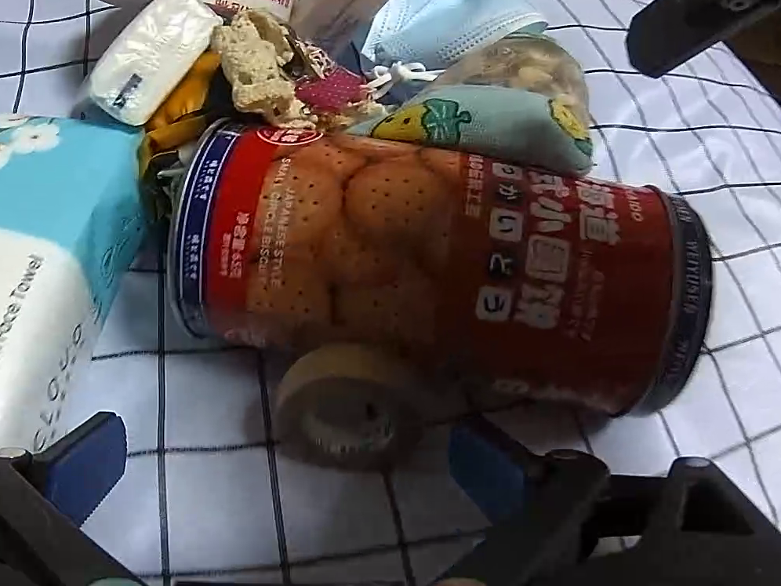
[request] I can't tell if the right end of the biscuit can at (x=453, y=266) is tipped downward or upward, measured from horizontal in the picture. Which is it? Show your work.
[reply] Ends: right (x=707, y=327); left (x=195, y=211)
Result: down
